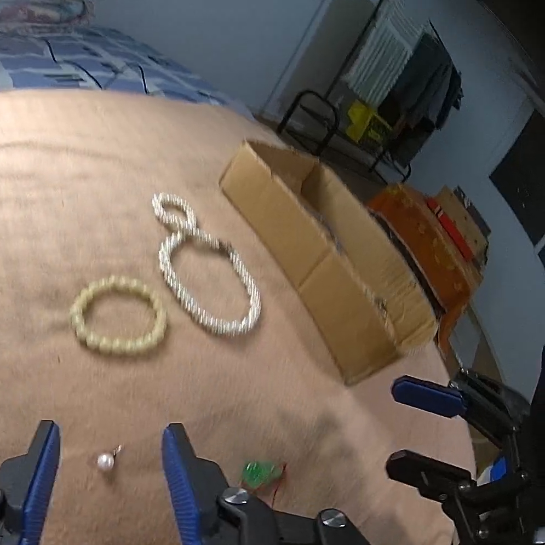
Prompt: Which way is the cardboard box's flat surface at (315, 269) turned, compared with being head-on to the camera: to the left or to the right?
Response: To the left.

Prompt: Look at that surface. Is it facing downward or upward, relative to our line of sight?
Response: Downward.

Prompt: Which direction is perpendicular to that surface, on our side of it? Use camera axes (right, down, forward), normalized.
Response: (-0.68, 0.16, -0.71)

